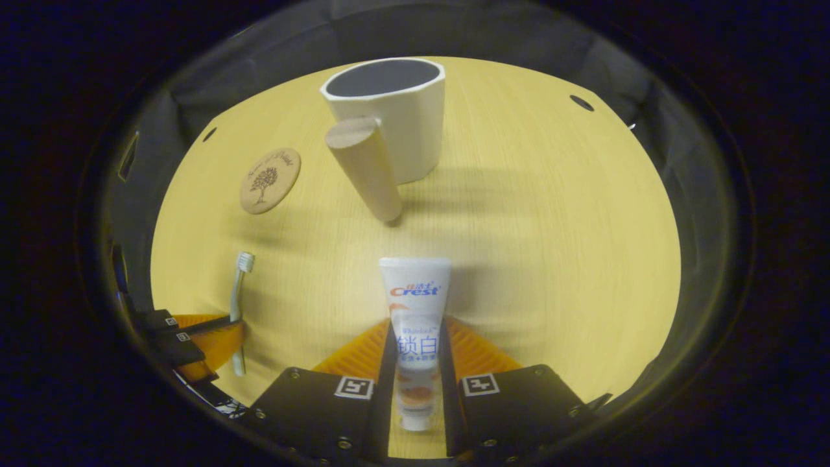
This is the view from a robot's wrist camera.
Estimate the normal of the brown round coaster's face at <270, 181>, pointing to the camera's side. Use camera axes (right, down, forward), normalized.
(-0.04, -0.23, -0.97)
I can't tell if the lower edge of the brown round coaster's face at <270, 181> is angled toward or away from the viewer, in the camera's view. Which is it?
Toward the viewer.
